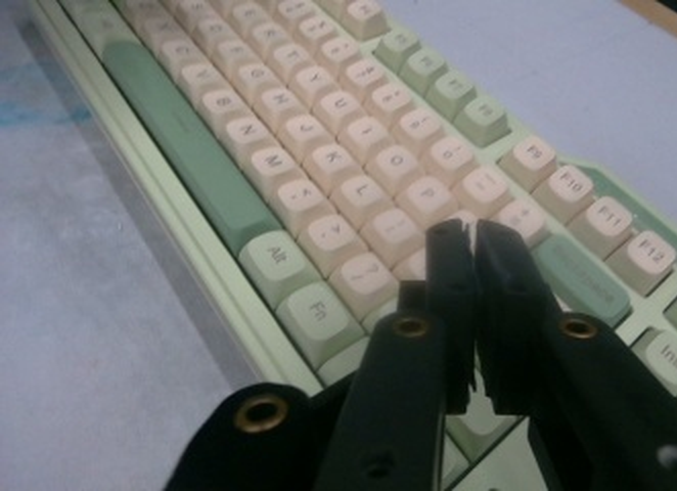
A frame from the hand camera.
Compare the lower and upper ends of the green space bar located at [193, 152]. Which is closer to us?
The lower end
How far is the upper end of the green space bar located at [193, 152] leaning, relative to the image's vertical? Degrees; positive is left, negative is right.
36
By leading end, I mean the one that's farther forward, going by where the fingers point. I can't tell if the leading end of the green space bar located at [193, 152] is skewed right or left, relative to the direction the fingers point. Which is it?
Left
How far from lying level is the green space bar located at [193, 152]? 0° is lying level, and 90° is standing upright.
0°
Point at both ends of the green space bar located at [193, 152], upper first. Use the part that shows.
[114, 42] and [258, 242]
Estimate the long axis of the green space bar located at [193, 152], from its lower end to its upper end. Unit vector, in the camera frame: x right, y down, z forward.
[-0.55, -0.69, 0.47]
